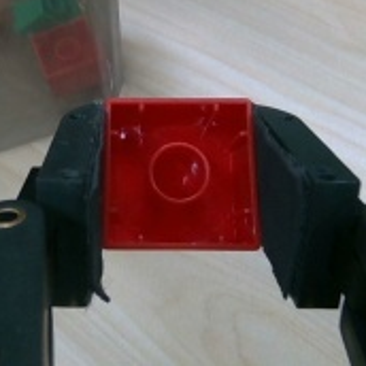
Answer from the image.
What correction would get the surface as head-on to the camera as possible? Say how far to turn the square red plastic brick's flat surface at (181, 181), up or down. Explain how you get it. Normal (right, down, forward): [0.02, -0.13, -0.99]
Result: turn it down by 8 degrees
